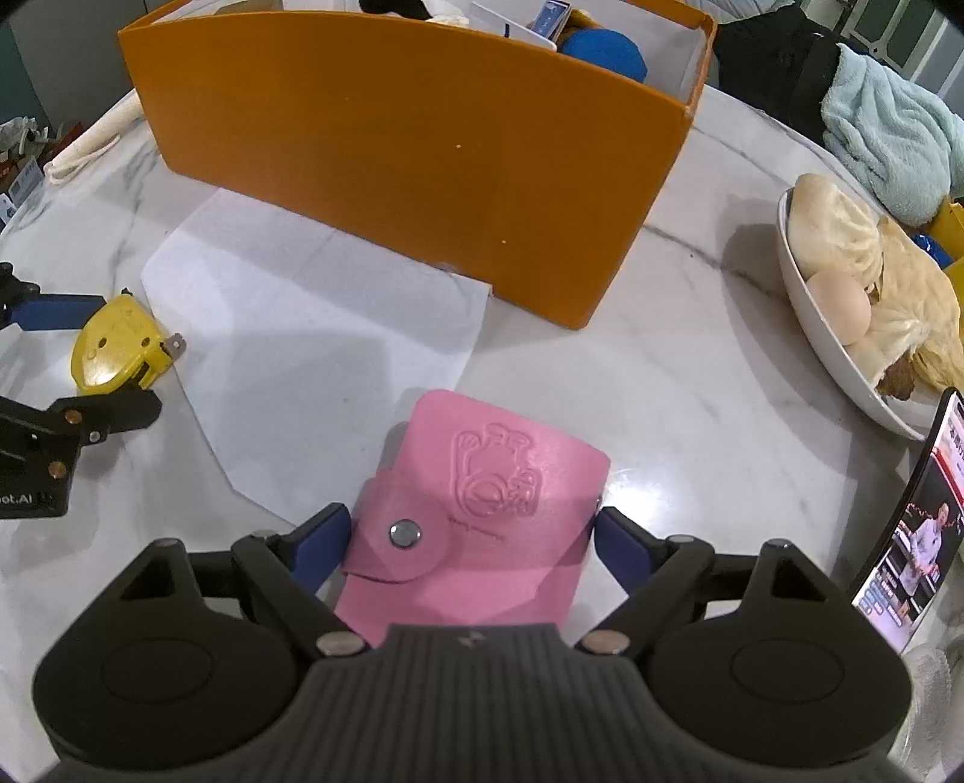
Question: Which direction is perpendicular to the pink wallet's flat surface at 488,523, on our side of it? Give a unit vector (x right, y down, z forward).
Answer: x=0.13, y=-0.37, z=-0.92

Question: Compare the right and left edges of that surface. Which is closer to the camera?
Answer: the left edge

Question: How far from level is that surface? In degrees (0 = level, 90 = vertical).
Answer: 3°

